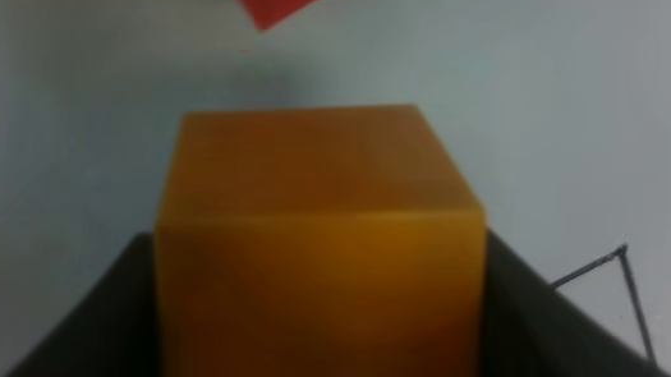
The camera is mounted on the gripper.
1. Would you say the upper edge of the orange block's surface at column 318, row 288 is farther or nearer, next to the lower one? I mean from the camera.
nearer
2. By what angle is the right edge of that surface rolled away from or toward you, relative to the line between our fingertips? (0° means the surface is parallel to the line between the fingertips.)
away from me by 1 degree
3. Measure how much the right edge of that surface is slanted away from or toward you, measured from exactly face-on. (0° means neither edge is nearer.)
away from me by 6 degrees
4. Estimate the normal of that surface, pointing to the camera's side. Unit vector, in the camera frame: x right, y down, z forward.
(0.12, 0.33, -0.94)
